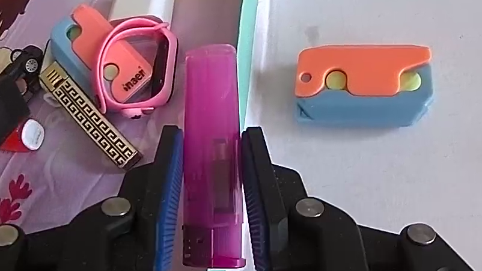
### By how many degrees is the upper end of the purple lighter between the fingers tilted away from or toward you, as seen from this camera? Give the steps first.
Ends: upper [210, 44]; lower [215, 268]
Axis, lower to upper (right, down, forward): [-0.05, -0.96, 0.27]
Result: 14° away from me.

